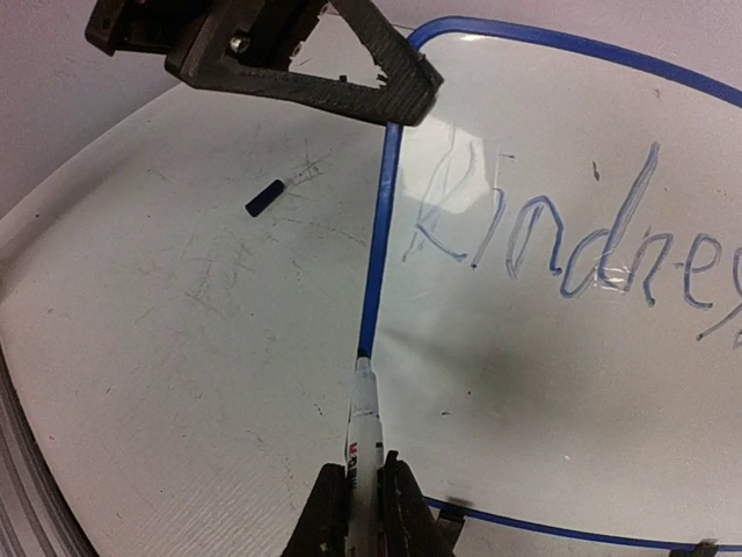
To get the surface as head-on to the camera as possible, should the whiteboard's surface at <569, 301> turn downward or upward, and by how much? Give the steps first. Normal (right, down, forward): x=-0.32, y=0.32, z=-0.89
Result: turn it 22 deg up
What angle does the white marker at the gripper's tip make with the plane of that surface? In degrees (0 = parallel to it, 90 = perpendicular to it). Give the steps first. Ends: upper <365, 357>; lower <363, 556>
Axis, lower to upper (right, down, forward): x=-0.01, y=-0.37, z=0.93
Other normal: x=-0.32, y=0.32, z=-0.89
Result: 71 deg
